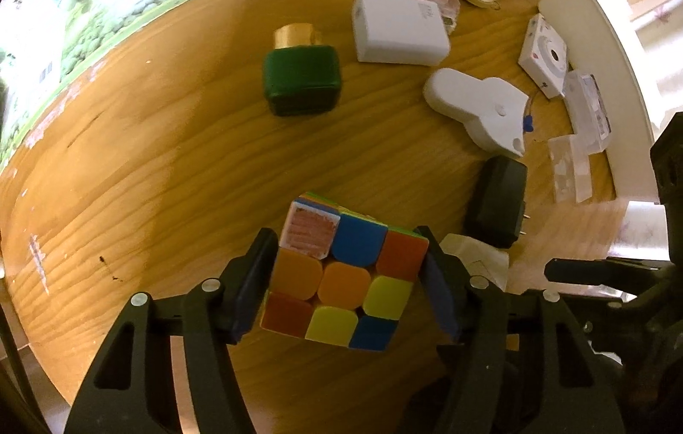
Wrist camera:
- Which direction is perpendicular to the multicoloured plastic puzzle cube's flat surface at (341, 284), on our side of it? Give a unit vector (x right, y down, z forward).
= x=0.12, y=0.15, z=-0.98
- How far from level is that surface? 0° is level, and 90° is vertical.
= 4 deg
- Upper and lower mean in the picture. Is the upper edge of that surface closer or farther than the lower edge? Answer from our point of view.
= closer
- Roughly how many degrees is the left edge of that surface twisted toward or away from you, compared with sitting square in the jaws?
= toward by 6 deg
